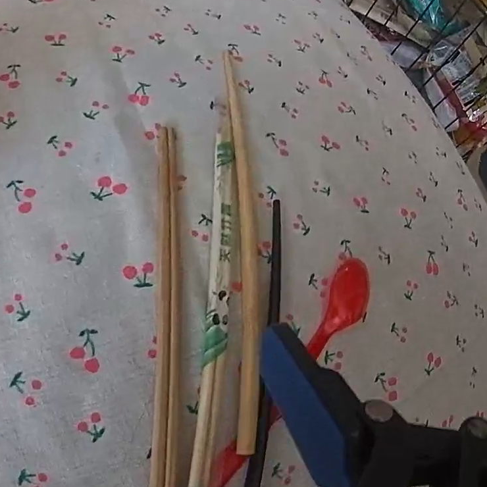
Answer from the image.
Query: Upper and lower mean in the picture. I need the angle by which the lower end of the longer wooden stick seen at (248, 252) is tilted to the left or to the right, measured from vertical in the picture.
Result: To the right by 3 degrees
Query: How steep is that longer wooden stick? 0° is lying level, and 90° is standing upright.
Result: 2 degrees
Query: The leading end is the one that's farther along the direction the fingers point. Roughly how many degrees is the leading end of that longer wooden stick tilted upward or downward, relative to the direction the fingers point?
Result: Upward by 48 degrees
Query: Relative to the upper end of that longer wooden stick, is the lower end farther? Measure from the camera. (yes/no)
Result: No
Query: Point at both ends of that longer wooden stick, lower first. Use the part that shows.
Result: (246, 455) and (227, 50)
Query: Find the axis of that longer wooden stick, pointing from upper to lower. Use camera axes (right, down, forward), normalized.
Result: (0.05, 0.91, -0.40)
